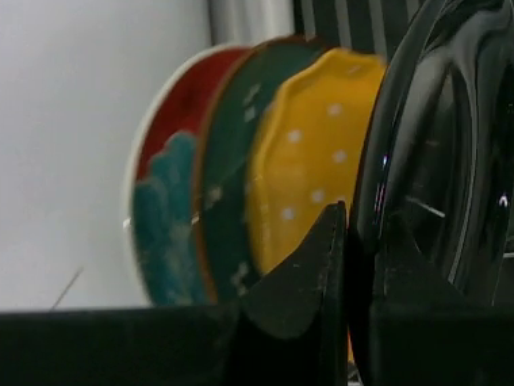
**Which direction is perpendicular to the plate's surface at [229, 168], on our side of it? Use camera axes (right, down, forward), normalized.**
(0.60, 0.01, -0.80)

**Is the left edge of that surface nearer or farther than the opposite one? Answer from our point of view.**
Nearer.

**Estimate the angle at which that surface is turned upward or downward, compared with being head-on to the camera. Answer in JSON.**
{"direction": "up", "degrees": 2}

